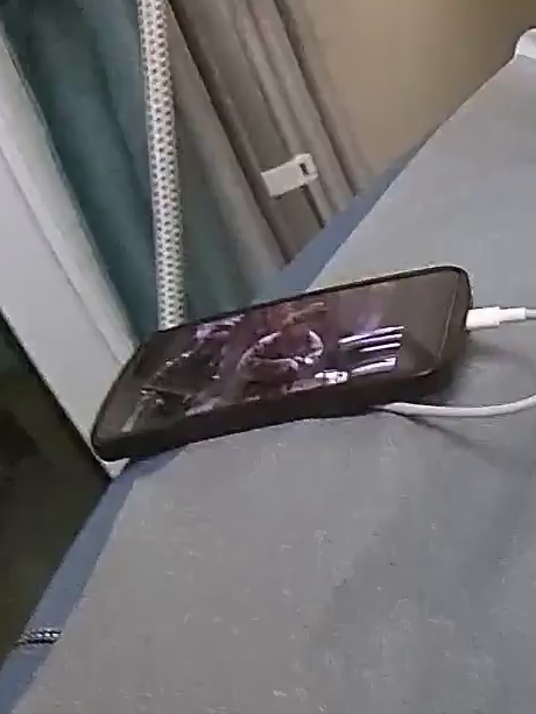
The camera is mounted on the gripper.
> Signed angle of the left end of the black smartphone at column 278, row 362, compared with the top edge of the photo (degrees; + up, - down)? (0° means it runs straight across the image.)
-15
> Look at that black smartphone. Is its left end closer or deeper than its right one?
deeper
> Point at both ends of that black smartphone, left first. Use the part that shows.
column 86, row 421 and column 475, row 318
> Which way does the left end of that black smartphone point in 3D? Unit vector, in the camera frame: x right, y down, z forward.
x=-0.92, y=0.20, z=0.34
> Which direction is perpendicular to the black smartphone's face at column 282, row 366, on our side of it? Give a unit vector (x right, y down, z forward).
x=-0.36, y=-0.78, z=-0.51
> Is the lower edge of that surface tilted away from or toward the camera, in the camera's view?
toward the camera
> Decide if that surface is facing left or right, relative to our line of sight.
left
